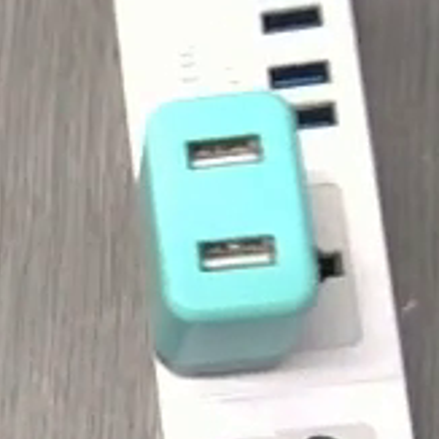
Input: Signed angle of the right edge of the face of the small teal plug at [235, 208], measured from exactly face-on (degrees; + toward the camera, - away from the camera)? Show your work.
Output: Normal (right, down, forward): x=0.07, y=-0.30, z=-0.95
Result: -5
